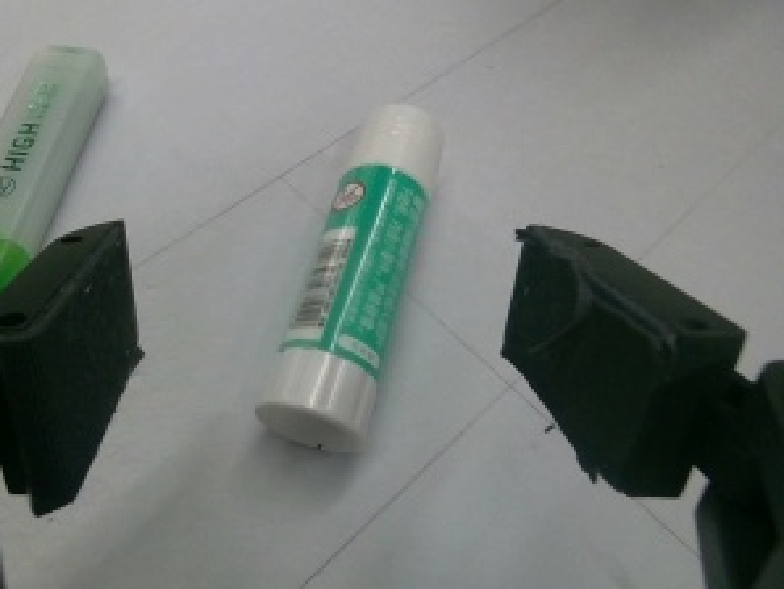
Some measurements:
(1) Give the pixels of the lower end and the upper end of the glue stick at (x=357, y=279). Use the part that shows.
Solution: (x=302, y=442) and (x=415, y=107)
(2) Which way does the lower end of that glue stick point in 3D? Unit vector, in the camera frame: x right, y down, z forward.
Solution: [-0.24, 0.81, -0.54]
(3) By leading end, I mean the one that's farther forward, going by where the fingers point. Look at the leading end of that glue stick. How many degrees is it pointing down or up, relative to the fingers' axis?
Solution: 44° up
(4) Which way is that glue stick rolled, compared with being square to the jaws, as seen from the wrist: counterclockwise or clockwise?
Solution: Clockwise
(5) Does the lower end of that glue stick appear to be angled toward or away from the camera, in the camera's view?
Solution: Toward the camera
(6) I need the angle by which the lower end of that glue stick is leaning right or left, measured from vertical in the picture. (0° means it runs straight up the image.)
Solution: 19° left
